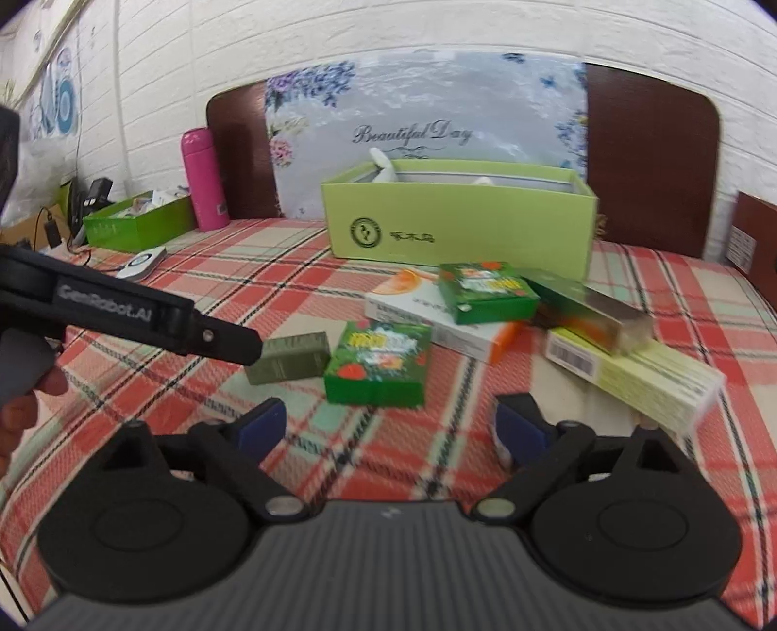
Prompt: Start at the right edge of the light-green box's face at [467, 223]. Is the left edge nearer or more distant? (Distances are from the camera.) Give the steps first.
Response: Normal (right, down, forward): x=-0.35, y=0.54, z=-0.77
Result: more distant

